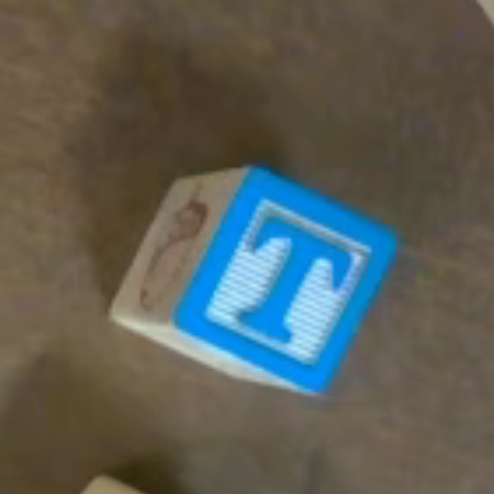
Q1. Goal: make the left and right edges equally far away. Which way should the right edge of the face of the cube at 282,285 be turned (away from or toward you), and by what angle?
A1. turn it toward me by 28 deg

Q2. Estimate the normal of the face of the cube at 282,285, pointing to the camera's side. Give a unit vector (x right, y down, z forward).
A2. (0.44, 0.01, -0.90)

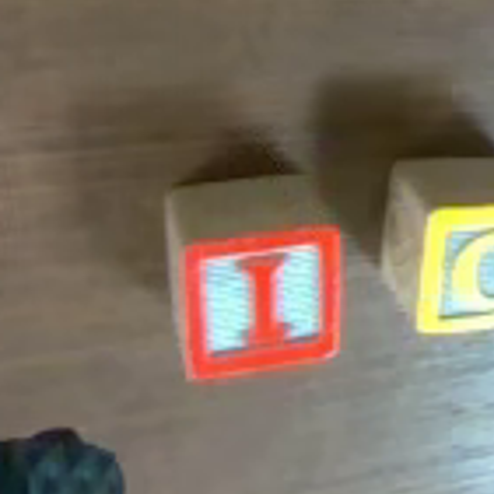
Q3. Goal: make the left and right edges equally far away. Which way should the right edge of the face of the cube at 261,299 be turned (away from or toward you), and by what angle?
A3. turn it toward me by 11 deg

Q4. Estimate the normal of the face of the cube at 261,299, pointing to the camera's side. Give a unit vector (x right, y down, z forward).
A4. (0.15, 0.41, -0.90)

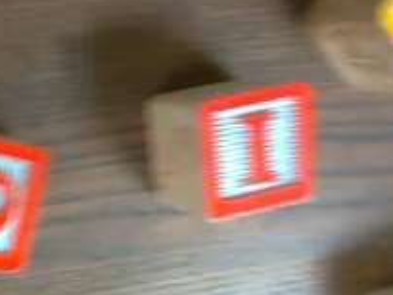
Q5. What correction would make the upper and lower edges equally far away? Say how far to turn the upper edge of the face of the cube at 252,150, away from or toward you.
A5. turn it away from me by 8 deg

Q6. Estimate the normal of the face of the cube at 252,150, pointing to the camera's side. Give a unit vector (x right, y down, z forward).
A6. (0.47, 0.11, -0.88)

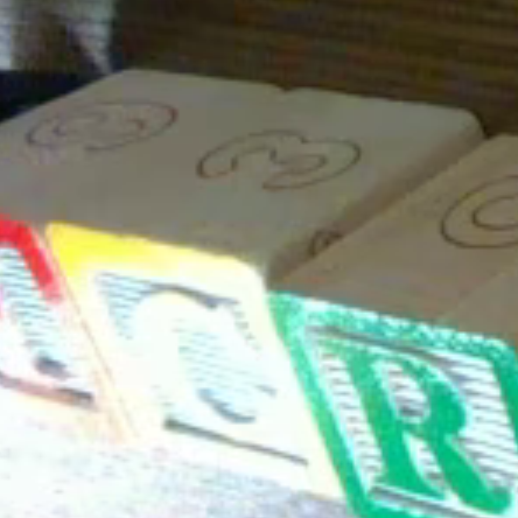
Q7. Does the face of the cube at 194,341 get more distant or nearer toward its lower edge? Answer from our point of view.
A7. more distant

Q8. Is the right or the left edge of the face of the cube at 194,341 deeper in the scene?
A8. the left edge

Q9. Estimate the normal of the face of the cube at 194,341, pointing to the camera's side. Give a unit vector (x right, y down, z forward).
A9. (-0.72, 0.51, -0.46)

